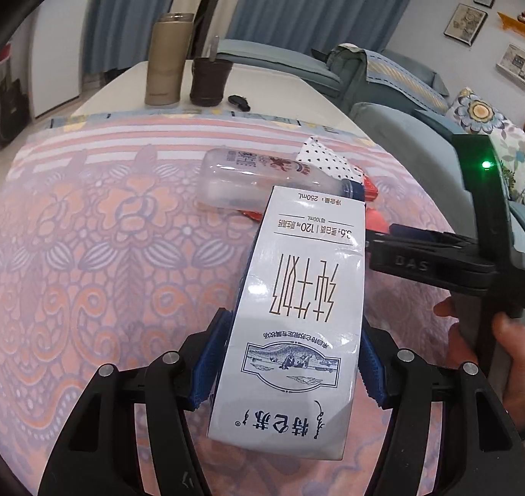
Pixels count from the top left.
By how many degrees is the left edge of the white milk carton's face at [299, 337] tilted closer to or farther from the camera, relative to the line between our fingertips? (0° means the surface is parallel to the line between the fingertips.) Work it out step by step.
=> Normal (right, down, forward): (-0.06, -0.53, -0.85)
Line between the fingertips: (0.99, 0.01, -0.10)
Result: 1 degree closer to the camera
